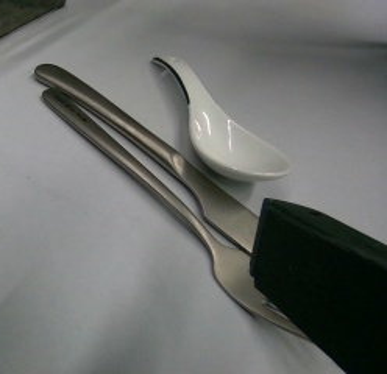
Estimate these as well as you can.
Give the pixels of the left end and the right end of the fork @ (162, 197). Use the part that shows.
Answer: (49, 85) and (303, 338)
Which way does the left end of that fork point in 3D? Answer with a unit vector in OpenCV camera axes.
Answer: [-0.69, -0.68, 0.24]
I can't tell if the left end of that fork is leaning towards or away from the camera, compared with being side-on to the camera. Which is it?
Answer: away
